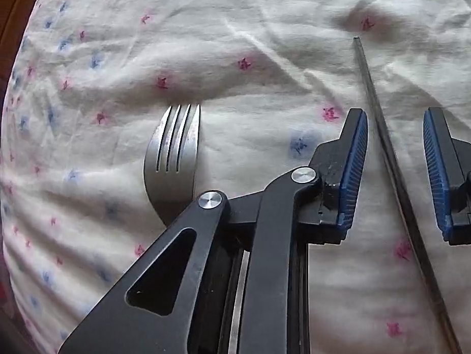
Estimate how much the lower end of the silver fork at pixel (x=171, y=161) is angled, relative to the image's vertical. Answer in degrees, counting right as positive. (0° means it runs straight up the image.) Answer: -9
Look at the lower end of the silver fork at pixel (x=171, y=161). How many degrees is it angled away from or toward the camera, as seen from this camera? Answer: Toward by 13°
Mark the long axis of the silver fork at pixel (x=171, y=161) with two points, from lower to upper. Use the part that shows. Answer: (x=164, y=224) and (x=184, y=99)
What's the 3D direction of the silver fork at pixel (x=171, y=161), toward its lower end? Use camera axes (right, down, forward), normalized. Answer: (-0.13, 0.97, -0.22)
